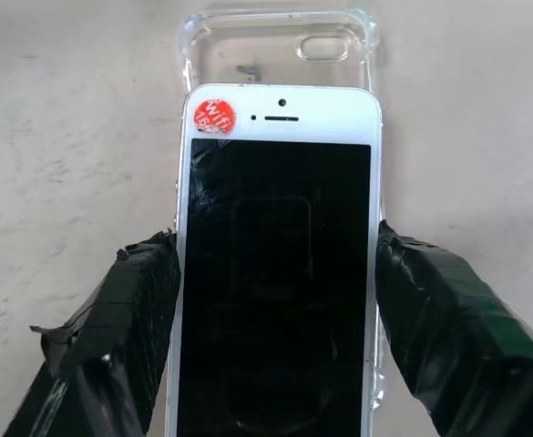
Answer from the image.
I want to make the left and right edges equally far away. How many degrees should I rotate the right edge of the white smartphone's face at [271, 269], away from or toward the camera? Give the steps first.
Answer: Normal (right, down, forward): x=0.04, y=-0.06, z=-1.00
Result: turn it toward the camera by 3°
